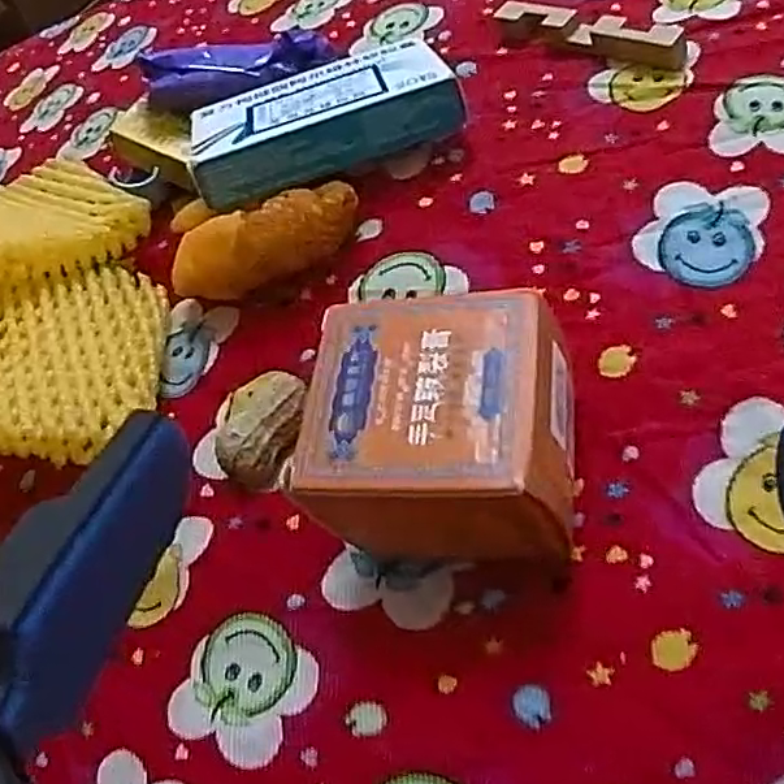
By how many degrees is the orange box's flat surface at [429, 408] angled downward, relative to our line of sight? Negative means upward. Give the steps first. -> Normal (right, down, forward): x=-0.34, y=-0.48, z=-0.81
Result: -29
